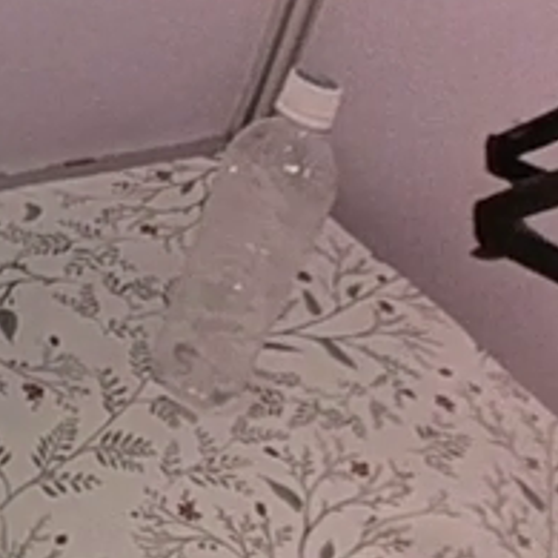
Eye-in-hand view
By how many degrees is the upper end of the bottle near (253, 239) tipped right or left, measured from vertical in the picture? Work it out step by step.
Ends: upper (321, 77); lower (179, 398)
Result: 24 degrees right
